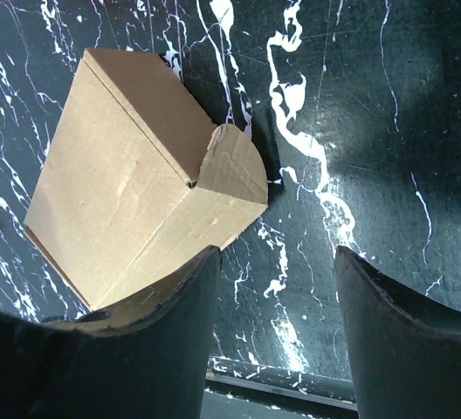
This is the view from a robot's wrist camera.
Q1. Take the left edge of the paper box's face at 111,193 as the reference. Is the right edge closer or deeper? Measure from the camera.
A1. Closer

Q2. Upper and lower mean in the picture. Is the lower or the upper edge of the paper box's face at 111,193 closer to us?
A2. The upper edge

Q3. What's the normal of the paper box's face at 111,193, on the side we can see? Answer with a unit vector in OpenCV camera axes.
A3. (-0.57, 0.34, -0.74)

